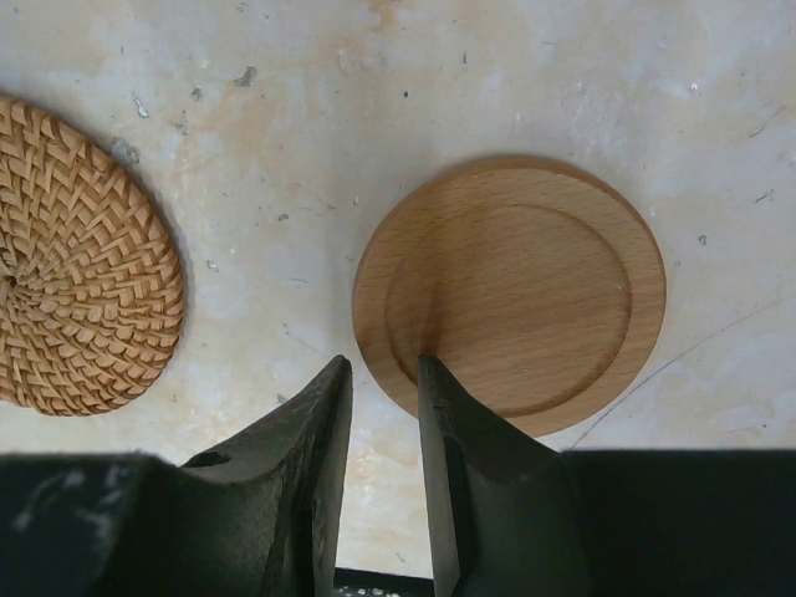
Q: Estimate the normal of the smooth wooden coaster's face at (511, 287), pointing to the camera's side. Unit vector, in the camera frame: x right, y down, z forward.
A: (-0.11, 0.43, -0.89)
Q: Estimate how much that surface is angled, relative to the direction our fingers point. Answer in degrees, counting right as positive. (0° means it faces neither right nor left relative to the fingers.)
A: -8
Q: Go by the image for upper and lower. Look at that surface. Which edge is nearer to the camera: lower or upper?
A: upper
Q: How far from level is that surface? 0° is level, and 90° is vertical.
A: 2°
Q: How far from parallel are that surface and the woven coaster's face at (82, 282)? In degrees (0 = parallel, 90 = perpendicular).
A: 2°
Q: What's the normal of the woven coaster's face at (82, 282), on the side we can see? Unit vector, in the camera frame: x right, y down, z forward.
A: (-0.10, 0.42, -0.90)
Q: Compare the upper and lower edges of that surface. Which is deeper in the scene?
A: lower
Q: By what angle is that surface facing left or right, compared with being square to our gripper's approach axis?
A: left by 7°
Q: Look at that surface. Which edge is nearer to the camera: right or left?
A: right
